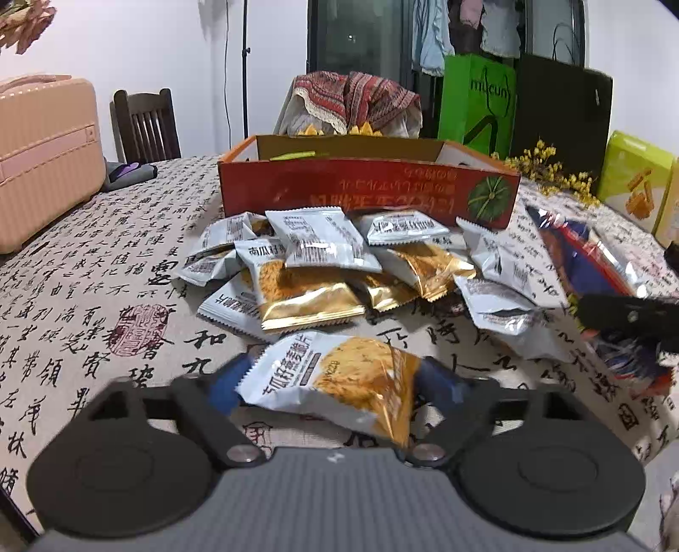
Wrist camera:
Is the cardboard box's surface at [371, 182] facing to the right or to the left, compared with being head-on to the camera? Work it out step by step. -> Normal (right, down, forward): [0.09, 0.58, -0.81]
Result: to the right
